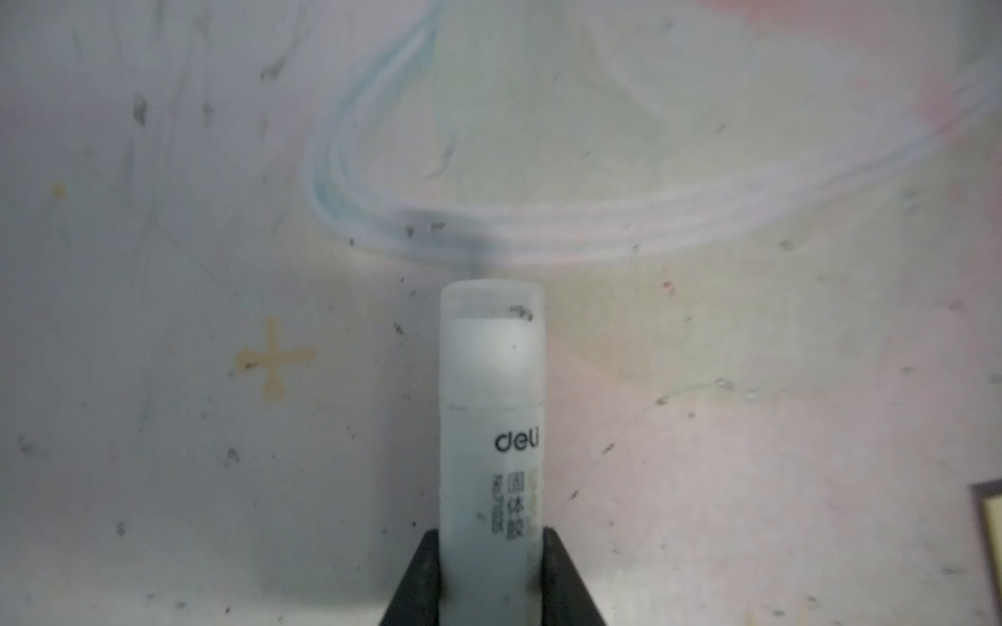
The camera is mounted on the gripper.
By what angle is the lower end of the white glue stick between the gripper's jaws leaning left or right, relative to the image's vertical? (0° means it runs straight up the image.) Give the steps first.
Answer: Ends: lower 488,625; upper 489,279
Result: 0°
